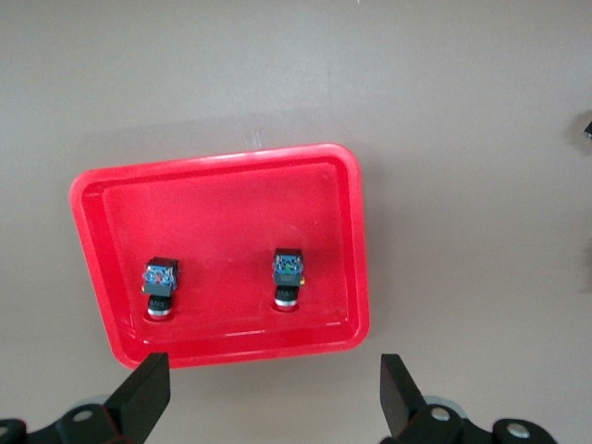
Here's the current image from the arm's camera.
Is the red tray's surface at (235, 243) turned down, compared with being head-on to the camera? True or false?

true

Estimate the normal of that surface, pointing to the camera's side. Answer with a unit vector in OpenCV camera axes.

(0.02, 0.25, -0.97)

